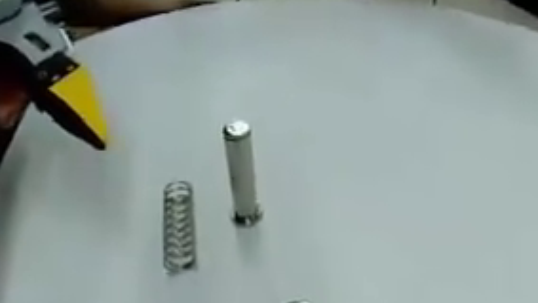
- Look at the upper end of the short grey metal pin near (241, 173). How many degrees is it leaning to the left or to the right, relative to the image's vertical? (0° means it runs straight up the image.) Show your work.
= Ends: upper (236, 120); lower (247, 226)
Result: Left by 6 degrees.
